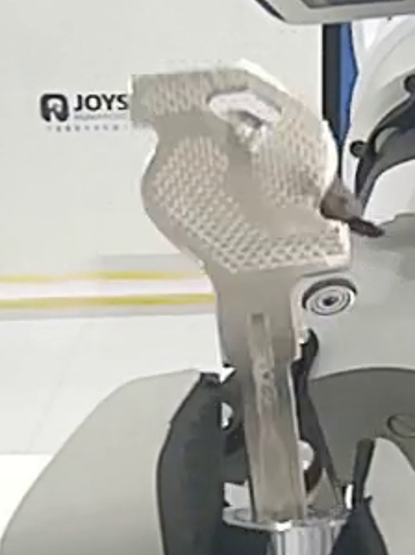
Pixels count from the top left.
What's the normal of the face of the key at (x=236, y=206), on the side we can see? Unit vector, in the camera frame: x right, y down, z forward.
(-0.19, -0.15, -0.97)

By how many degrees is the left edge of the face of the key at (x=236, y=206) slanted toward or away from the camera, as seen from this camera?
9 degrees away from the camera.

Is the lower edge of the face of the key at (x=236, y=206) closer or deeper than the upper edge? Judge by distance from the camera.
Closer.

